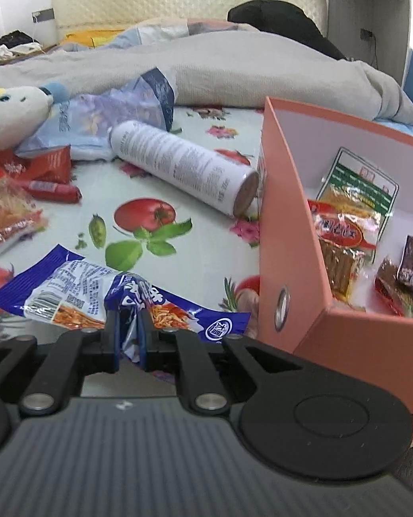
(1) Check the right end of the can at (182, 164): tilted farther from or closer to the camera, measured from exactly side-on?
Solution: Closer.
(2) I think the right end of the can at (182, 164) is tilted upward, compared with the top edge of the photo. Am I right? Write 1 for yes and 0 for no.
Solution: 0
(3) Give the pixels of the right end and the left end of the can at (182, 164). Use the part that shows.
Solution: (251, 203) and (111, 129)
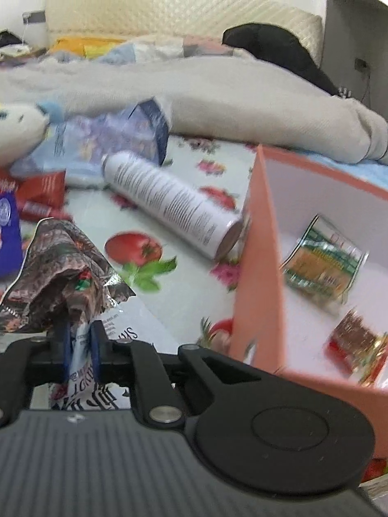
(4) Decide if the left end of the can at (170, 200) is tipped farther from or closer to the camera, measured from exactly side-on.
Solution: Farther.
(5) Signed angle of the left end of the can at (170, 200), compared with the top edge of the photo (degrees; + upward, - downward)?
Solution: 35
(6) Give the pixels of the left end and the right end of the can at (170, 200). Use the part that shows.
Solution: (105, 156) and (233, 247)
